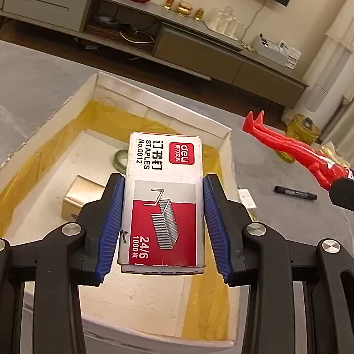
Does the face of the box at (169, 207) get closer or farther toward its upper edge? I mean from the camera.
Farther.
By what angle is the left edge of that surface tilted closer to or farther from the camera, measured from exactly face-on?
7 deg closer.
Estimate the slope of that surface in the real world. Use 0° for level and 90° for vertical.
25 deg.
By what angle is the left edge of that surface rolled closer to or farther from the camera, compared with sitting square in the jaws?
5 deg closer.
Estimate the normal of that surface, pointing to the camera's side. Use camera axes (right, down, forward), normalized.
x=0.14, y=-0.37, z=-0.92
